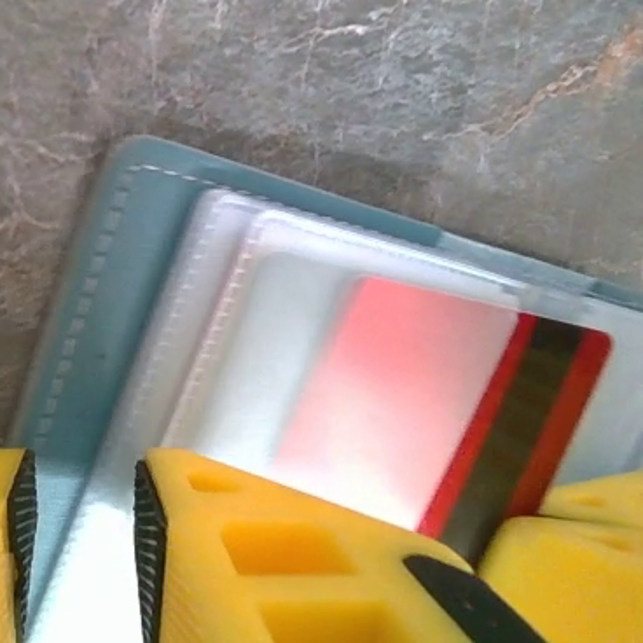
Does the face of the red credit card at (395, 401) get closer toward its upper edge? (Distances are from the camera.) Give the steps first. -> Normal (right, down, forward): (0.54, 0.35, -0.77)
Result: yes
